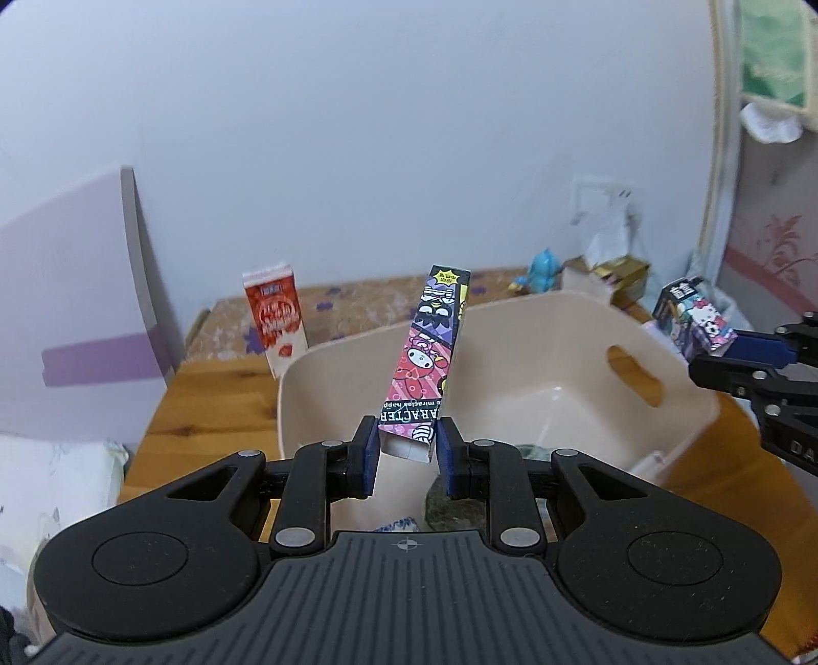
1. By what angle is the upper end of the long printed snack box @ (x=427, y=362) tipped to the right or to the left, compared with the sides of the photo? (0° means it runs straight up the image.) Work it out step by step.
Ends: upper (x=453, y=267); lower (x=399, y=457)
Result: right by 16 deg
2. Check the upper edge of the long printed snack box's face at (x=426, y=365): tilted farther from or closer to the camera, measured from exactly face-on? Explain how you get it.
Normal (right, down, forward): (-0.01, -0.72, -0.69)
Result: farther
